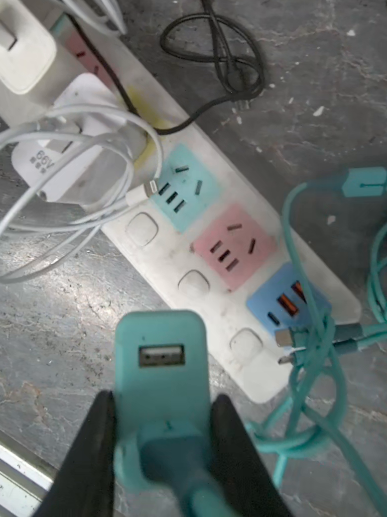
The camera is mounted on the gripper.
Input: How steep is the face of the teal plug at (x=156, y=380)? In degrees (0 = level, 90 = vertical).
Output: 26 degrees
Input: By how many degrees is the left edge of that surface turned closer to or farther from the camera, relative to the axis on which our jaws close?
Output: Closer to the camera by 5 degrees
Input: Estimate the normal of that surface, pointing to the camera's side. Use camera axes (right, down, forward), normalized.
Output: [0.17, -0.21, -0.96]
